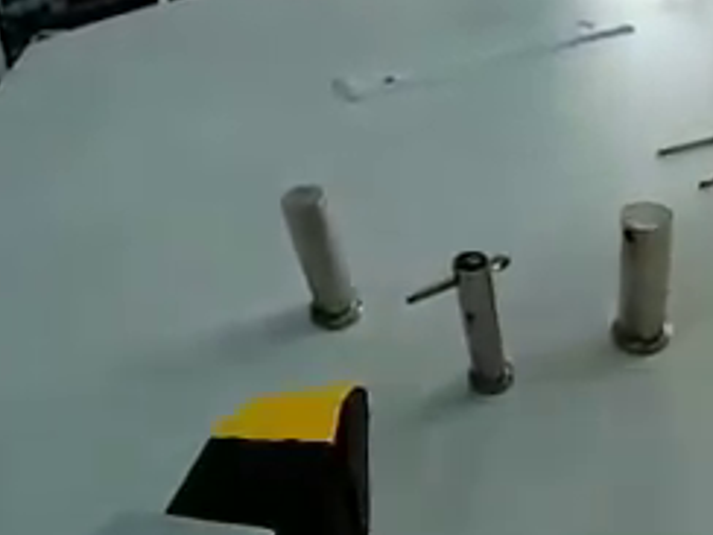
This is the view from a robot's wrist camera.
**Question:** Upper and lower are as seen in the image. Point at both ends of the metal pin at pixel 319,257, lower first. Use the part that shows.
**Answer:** 344,326 and 297,187

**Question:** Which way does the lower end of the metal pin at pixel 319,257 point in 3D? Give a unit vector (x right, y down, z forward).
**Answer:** x=0.24, y=0.78, z=0.58

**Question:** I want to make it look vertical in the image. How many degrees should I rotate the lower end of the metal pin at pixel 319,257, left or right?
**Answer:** turn it left by 19 degrees

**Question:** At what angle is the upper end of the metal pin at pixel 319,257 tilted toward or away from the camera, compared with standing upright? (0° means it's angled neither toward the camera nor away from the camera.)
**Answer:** away from the camera by 2 degrees

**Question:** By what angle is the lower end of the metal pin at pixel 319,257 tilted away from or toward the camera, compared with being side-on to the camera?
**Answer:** away from the camera by 34 degrees

